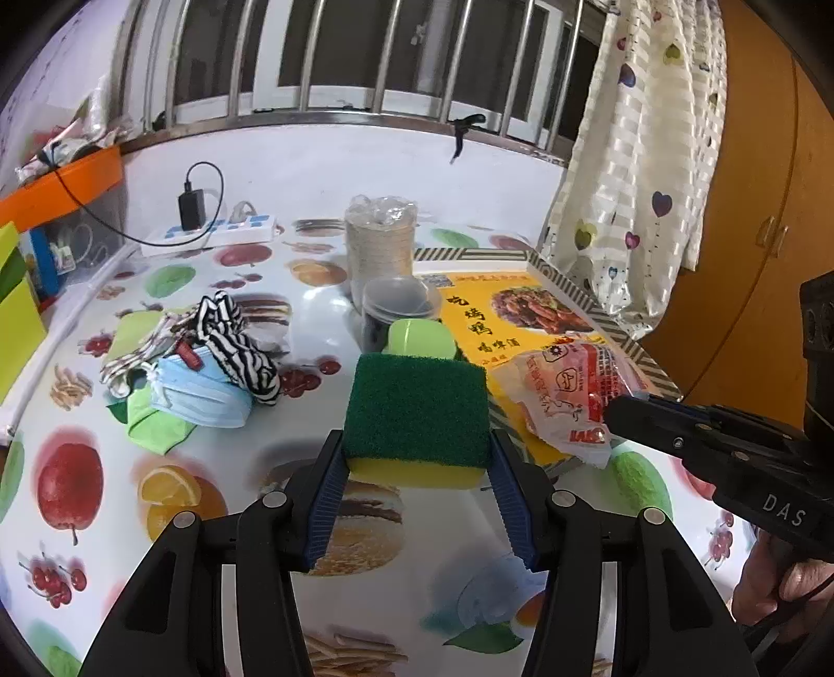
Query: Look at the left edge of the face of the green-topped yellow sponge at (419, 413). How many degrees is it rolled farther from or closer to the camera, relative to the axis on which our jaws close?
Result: 6 degrees closer
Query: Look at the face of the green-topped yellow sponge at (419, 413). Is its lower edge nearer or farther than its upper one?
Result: nearer
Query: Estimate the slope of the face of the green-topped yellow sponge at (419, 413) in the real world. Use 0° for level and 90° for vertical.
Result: 10 degrees
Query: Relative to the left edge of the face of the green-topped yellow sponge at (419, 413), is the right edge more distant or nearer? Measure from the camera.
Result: more distant
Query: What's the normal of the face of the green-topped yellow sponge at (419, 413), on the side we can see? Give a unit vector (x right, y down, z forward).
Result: [0.12, -0.67, -0.73]
